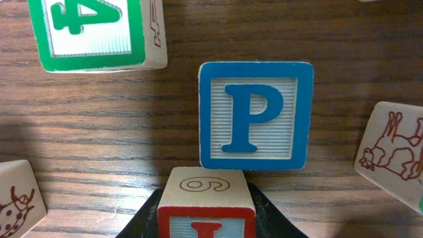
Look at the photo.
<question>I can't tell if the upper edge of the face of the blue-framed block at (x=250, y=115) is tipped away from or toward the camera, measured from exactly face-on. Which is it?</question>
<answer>toward the camera</answer>
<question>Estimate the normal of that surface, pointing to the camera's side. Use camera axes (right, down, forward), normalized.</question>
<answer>[0.00, 0.18, -0.98]</answer>
